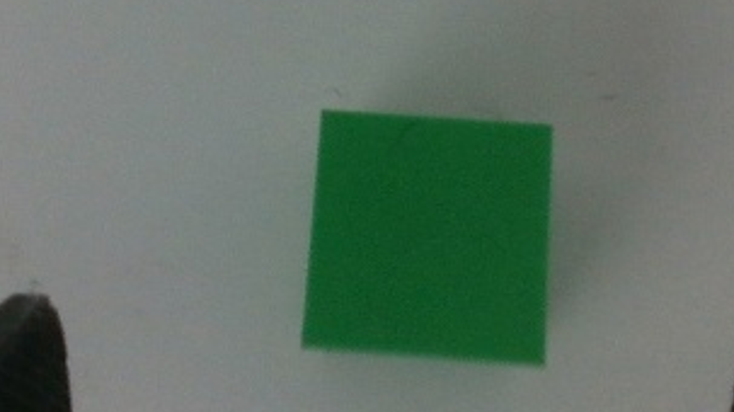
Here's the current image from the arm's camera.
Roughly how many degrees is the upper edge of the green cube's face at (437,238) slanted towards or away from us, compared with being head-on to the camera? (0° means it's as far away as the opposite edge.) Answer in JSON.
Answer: {"direction": "away", "degrees": 1}
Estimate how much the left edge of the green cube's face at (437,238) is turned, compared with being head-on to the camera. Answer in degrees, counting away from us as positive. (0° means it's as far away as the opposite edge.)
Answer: -3
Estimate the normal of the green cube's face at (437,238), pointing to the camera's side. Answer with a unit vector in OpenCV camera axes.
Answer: [0.00, -0.05, -1.00]
